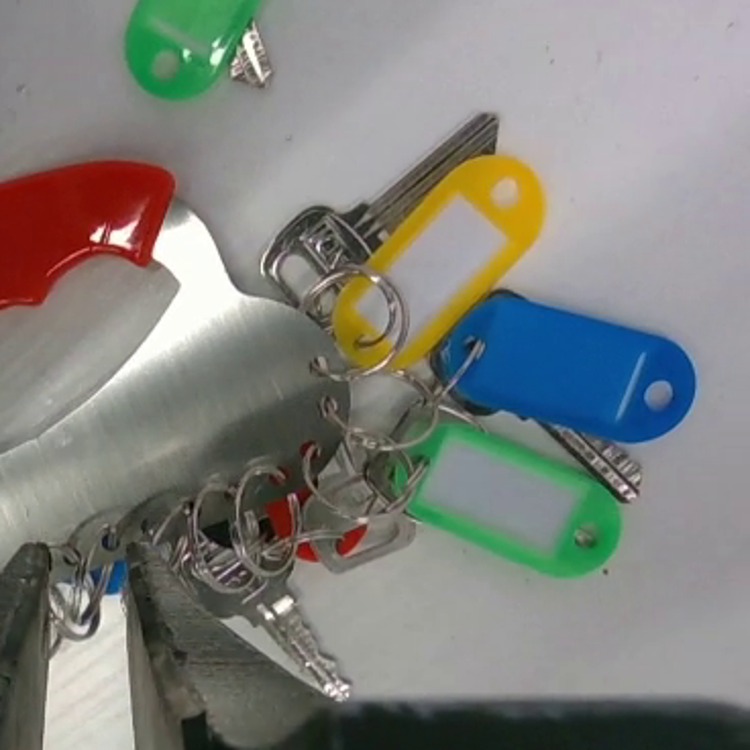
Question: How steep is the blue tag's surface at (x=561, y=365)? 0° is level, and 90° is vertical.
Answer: 4°

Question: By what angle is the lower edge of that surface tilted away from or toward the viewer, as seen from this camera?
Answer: away by 3°

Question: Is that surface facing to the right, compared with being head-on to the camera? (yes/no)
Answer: yes

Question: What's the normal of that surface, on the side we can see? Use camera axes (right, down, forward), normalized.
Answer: x=0.10, y=0.06, z=-0.99

